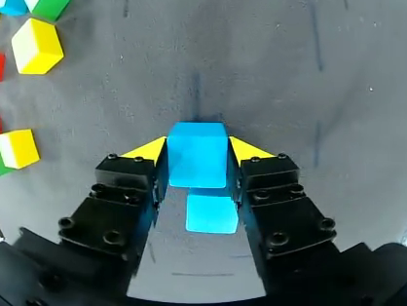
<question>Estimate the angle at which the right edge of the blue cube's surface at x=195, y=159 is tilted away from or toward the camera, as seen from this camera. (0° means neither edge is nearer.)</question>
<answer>toward by 5°</answer>
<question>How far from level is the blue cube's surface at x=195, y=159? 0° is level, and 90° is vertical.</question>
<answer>2°</answer>
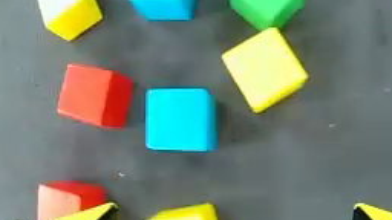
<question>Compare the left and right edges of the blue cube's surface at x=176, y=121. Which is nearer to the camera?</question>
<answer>right</answer>
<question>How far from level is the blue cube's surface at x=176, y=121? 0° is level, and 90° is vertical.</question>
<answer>0°</answer>
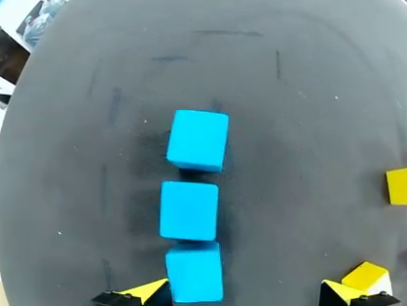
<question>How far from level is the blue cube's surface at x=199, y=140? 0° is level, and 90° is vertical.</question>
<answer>1°</answer>
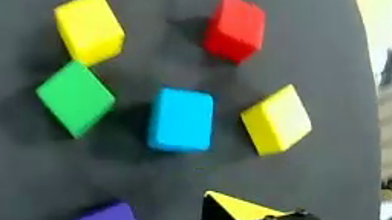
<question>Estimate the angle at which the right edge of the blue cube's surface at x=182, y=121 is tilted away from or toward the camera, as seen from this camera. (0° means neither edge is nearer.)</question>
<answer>away by 17°</answer>
